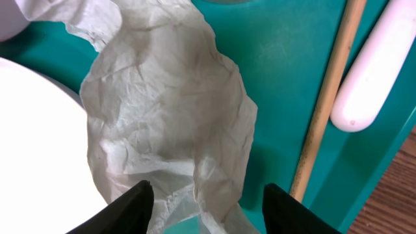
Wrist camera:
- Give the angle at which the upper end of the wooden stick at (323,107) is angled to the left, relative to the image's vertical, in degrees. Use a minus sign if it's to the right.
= -17
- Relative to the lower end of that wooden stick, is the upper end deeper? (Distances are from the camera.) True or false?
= False
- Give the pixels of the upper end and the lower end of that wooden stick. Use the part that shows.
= (356,0) and (295,200)
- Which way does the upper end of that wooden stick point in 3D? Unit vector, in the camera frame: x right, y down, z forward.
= x=0.14, y=-0.95, z=-0.28
